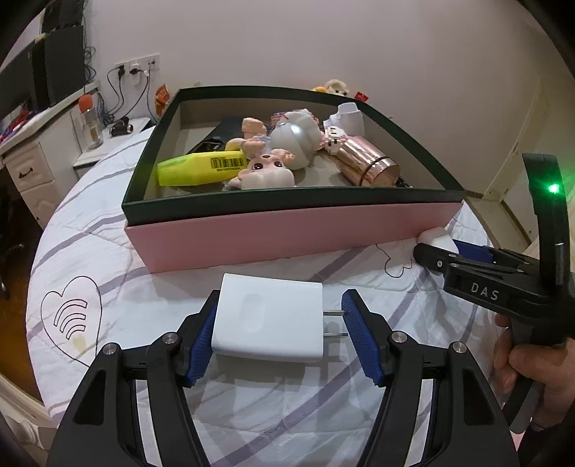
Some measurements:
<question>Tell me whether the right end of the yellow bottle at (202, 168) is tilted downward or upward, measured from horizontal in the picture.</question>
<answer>Up.</answer>
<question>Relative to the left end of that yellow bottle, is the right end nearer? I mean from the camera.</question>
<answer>No.</answer>
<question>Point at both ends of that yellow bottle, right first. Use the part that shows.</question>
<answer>(247, 163) and (157, 176)</answer>
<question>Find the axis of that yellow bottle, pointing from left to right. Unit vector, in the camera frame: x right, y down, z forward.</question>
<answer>(0.84, -0.22, 0.50)</answer>
